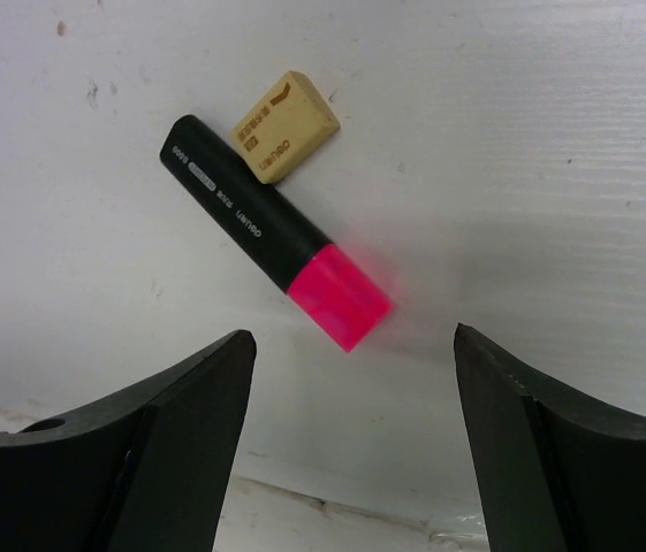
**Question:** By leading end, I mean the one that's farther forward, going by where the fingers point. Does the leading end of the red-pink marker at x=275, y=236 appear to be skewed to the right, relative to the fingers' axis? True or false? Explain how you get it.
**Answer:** Ends: left x=167, y=130; right x=371, y=330
Axis, right to left (right, down, forward): [-0.70, -0.69, 0.18]
Fingers: [0.06, -0.76, 0.65]
Result: false

